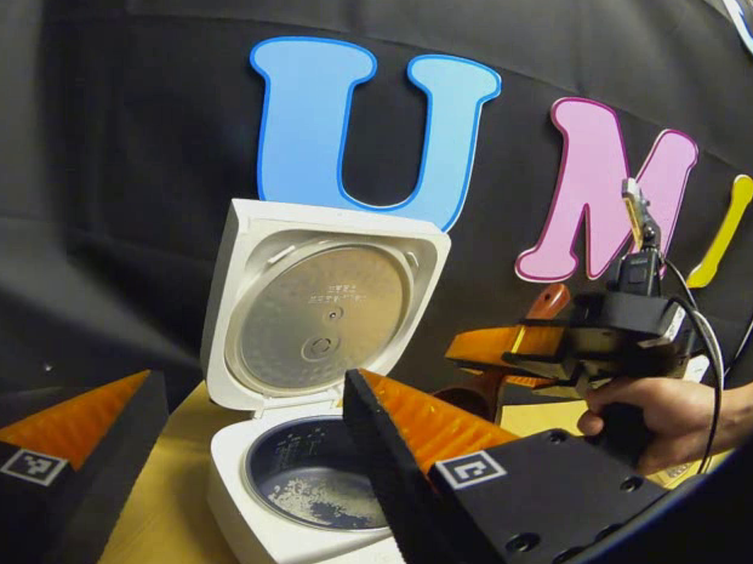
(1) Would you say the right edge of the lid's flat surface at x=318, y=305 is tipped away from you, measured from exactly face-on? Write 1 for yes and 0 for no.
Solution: 1
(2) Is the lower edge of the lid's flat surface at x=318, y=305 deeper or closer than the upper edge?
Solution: Deeper.
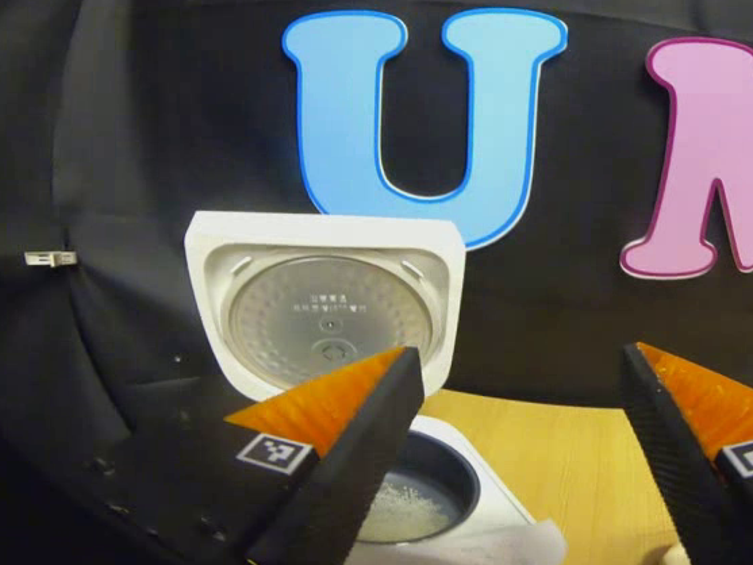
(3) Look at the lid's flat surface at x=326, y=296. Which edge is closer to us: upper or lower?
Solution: The upper edge.
